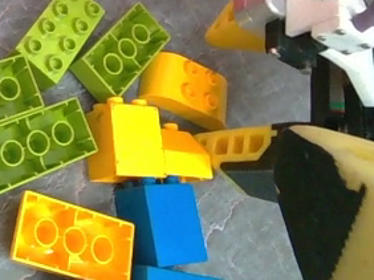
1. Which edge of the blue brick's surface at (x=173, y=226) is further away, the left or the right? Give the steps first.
Normal (right, down, forward): (0.58, -0.21, -0.79)
Result: Right
